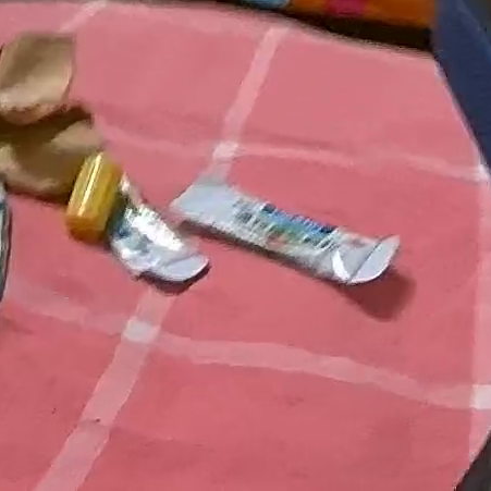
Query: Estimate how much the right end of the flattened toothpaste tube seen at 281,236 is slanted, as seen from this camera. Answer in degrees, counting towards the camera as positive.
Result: 23
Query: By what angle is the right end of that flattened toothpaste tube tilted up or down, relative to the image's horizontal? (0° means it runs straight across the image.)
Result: down by 23 degrees
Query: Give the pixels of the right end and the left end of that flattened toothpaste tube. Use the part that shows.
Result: 388,276 and 177,188
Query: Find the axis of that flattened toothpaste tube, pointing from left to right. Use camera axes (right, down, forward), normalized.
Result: (0.81, 0.41, -0.42)
